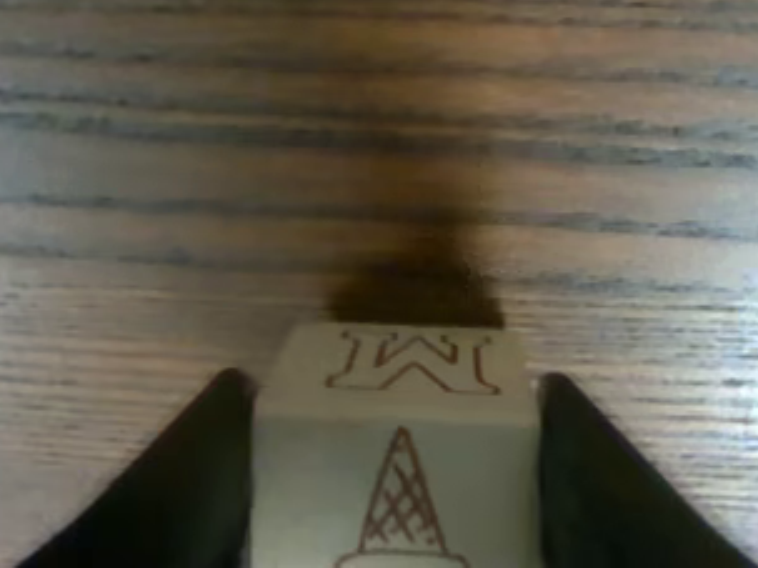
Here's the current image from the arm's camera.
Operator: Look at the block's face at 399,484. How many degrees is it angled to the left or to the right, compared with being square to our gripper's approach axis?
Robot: 4° left.
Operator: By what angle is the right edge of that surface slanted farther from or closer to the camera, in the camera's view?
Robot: 4° closer.
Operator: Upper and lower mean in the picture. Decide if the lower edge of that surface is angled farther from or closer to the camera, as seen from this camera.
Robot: Farther.
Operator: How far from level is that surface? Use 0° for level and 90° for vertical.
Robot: 20°.
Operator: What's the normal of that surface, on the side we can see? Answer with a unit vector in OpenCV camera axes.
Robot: (-0.08, 0.20, -0.98)
